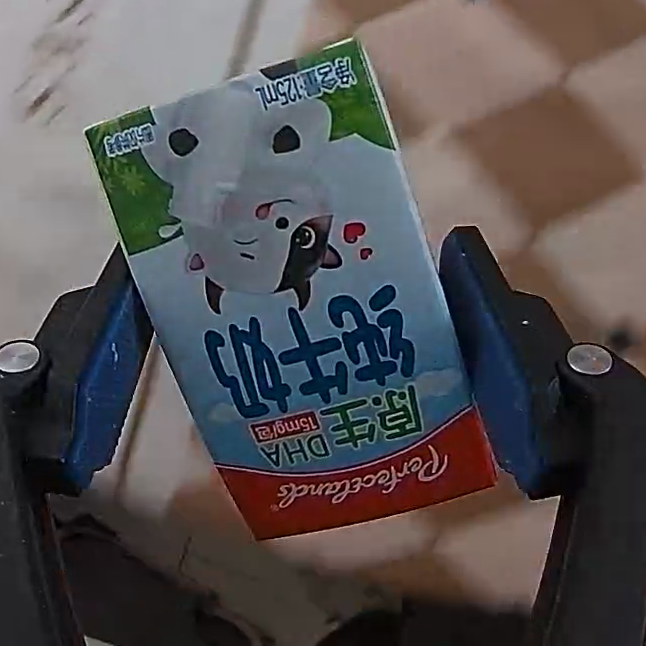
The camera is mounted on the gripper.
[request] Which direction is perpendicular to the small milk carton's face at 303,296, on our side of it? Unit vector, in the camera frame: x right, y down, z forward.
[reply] x=-0.03, y=0.24, z=-0.97
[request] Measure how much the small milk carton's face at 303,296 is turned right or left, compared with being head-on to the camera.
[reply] left by 3 degrees
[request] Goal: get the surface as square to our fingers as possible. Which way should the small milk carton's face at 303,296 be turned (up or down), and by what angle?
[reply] turn it down by 24 degrees
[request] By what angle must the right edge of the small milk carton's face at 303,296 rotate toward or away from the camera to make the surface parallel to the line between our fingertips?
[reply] turn it away from the camera by 3 degrees
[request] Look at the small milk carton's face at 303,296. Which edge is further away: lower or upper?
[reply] lower
